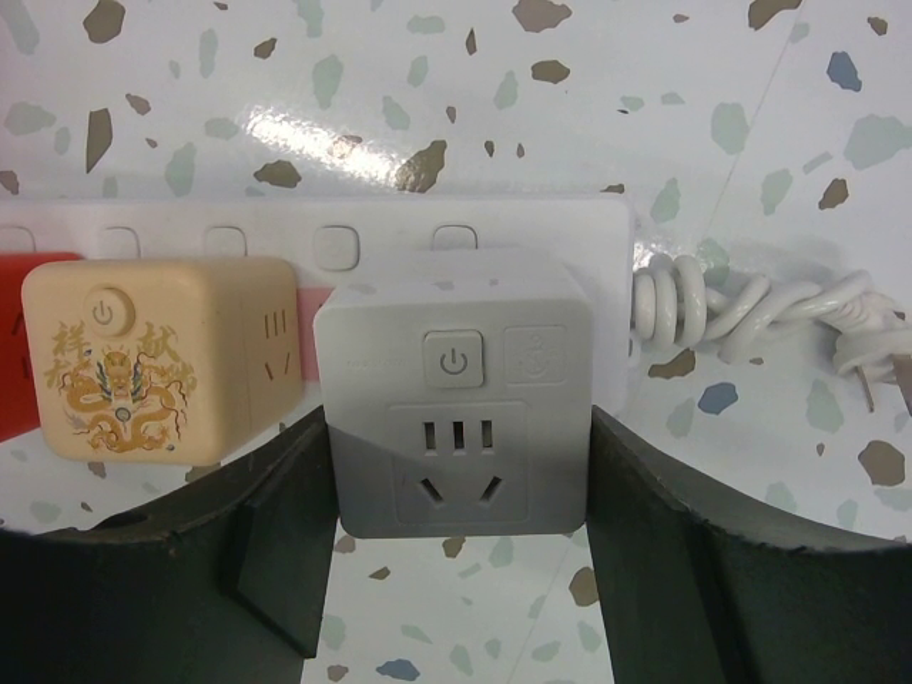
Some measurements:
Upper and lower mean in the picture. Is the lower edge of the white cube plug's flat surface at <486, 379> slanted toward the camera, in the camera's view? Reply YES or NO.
NO
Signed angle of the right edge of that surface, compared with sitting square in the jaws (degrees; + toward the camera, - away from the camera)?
0
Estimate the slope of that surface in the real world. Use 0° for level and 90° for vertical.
9 degrees
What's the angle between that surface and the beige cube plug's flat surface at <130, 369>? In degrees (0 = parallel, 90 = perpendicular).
9 degrees
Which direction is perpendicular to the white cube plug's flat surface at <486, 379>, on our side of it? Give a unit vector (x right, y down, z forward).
x=-0.02, y=0.29, z=-0.96
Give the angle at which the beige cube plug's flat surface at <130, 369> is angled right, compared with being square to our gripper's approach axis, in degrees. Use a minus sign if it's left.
-7
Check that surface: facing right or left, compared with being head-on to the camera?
left
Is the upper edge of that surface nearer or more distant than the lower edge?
nearer
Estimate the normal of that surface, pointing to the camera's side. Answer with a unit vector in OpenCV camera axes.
x=-0.11, y=0.16, z=-0.98
